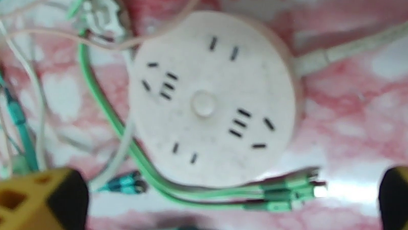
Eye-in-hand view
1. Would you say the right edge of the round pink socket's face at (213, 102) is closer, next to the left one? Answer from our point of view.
Yes.
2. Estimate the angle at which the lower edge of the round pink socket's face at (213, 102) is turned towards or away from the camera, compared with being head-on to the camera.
Away by 13°.
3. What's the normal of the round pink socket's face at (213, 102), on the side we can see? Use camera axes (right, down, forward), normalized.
x=-0.42, y=0.23, z=-0.88
